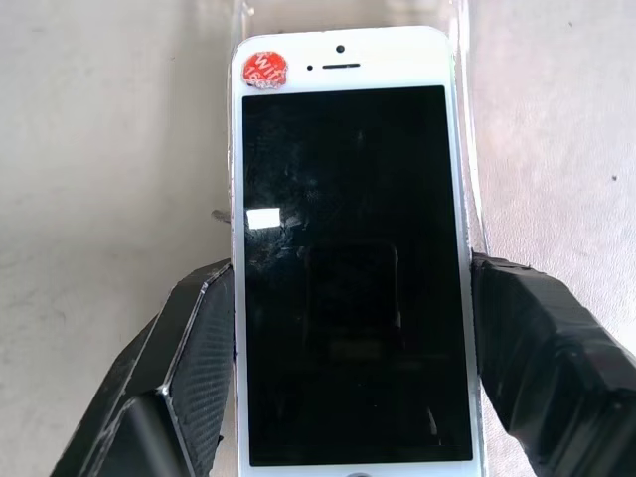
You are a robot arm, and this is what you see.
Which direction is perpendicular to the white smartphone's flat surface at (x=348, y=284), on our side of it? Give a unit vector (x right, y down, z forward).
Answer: [-0.04, -0.15, -0.99]
